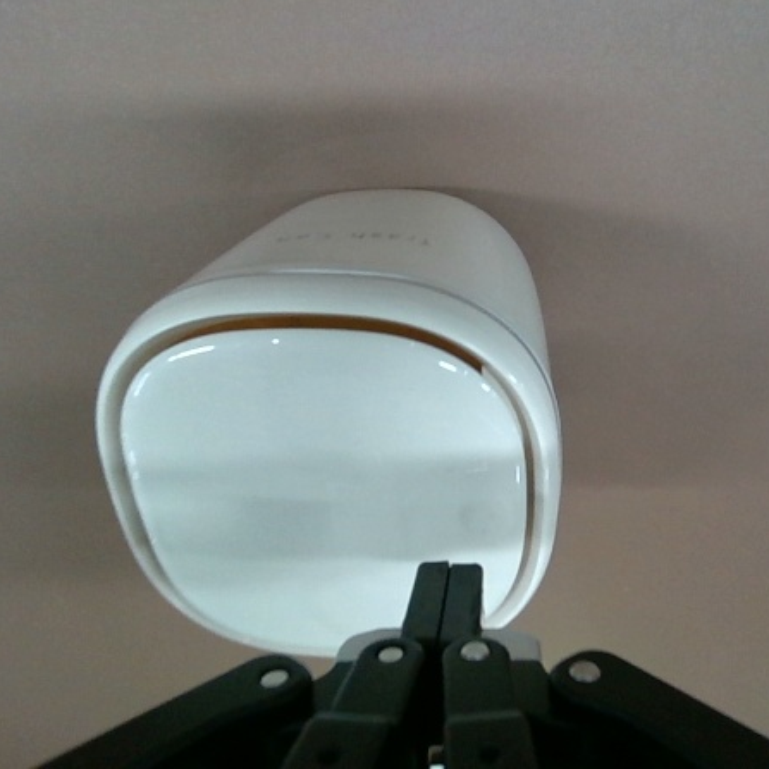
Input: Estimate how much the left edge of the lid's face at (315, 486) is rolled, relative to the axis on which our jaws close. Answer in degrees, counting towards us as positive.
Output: -1
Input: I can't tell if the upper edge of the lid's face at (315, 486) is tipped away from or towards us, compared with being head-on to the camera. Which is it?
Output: Towards us.
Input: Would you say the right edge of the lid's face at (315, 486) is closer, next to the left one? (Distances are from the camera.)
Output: Yes.
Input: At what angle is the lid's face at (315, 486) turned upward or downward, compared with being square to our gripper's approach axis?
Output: 19° downward.
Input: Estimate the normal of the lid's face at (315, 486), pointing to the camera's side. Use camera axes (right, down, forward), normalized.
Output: [-0.17, 0.48, -0.86]
